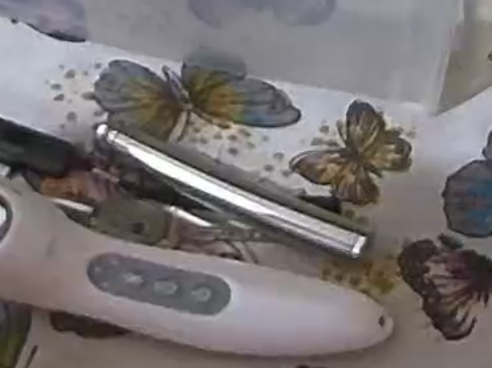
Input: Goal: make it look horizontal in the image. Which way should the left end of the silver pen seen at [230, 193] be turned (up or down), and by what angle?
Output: Turn it down by 24°
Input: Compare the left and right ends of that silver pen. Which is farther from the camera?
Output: Left
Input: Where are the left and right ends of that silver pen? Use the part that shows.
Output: [95, 126] and [371, 248]
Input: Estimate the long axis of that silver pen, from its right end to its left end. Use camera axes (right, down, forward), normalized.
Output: x=-0.86, y=-0.41, z=0.30
